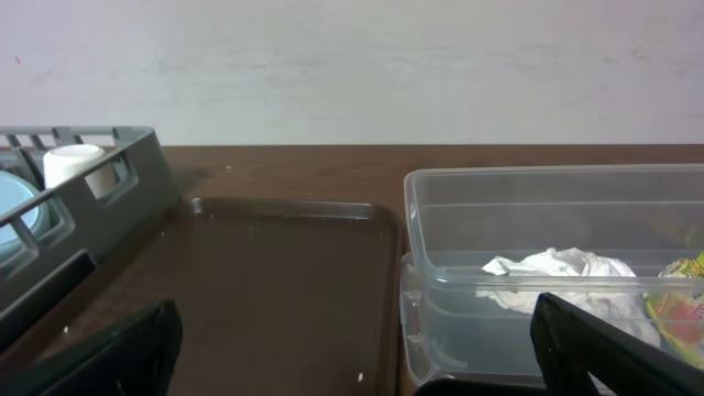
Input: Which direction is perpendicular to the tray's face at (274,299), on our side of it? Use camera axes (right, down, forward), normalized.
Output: [-0.06, -0.85, -0.52]
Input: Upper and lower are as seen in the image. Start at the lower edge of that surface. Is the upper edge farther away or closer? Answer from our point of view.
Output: farther away
